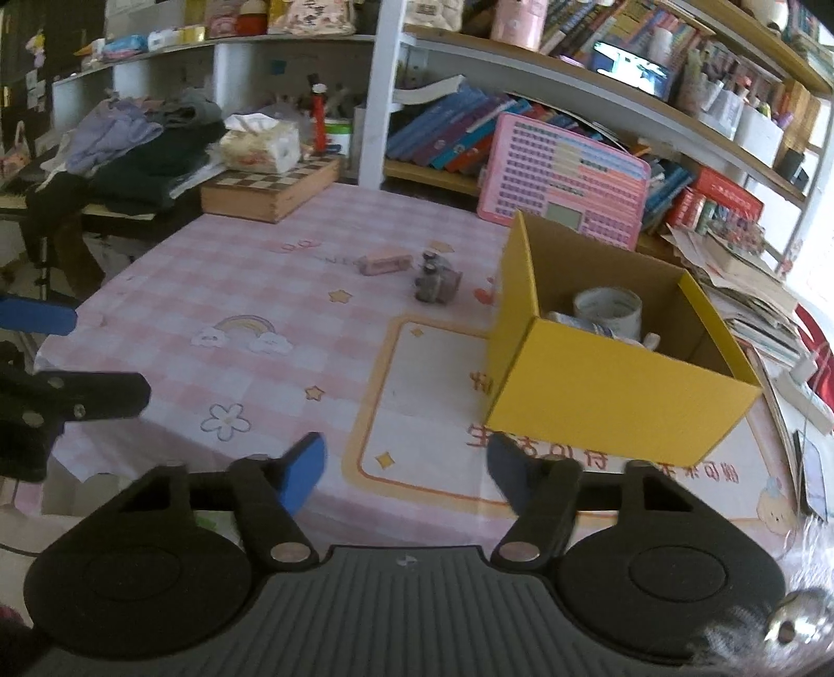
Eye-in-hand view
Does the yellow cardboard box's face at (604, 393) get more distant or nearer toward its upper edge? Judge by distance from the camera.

nearer

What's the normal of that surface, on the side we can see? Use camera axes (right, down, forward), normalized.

x=-0.18, y=0.62, z=-0.76

